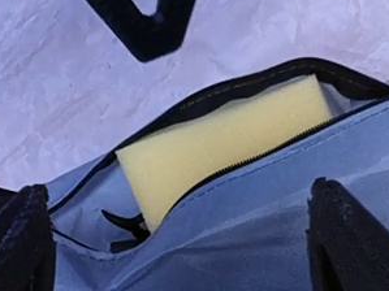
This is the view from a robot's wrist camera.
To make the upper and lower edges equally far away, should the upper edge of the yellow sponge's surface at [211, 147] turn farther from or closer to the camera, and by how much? turn it farther from the camera by 8 degrees
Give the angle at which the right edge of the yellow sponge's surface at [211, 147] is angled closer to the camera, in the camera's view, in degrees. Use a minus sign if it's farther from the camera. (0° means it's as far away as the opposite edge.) 12
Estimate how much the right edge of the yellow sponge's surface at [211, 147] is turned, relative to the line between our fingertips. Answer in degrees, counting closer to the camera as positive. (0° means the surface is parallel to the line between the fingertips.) 16
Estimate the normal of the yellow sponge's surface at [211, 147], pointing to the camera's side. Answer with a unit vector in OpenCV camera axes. [-0.25, 0.13, -0.96]
